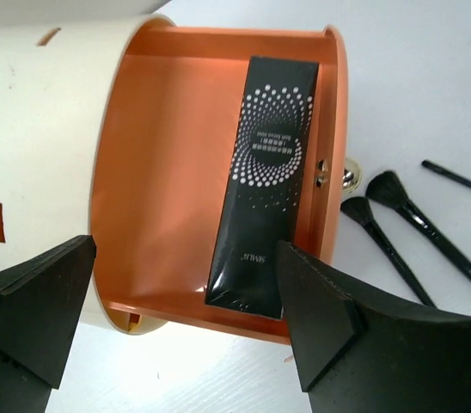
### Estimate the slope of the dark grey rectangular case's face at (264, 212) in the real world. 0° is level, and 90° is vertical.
5°.

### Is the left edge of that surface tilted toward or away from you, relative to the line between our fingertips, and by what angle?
12° away.

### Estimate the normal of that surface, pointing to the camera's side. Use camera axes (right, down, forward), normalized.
(-0.10, -0.14, -0.99)

